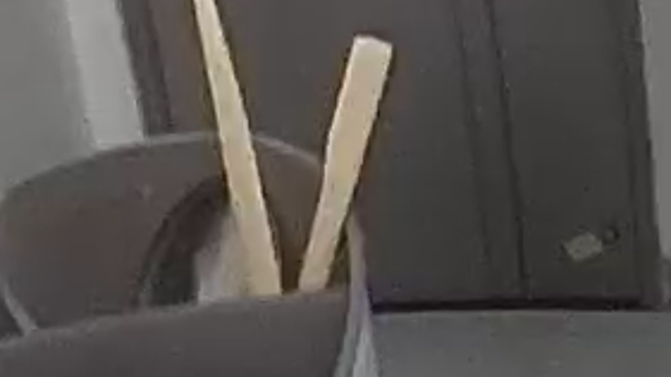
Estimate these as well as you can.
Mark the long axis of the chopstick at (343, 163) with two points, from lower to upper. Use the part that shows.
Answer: (312, 292) and (376, 35)
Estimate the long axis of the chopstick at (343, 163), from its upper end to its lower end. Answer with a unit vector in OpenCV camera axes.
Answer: (-0.21, 0.95, 0.22)
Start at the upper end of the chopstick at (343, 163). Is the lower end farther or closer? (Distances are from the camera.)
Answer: farther
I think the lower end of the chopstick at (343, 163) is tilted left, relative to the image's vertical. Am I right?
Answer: yes
